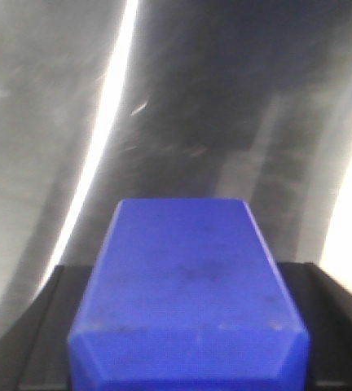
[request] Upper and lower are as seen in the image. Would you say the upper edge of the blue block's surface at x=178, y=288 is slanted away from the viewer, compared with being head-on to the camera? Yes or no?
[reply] Yes
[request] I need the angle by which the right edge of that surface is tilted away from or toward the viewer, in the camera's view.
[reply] 3 degrees toward
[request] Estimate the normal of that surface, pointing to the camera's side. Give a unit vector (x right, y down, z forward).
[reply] (-0.04, -0.90, -0.43)
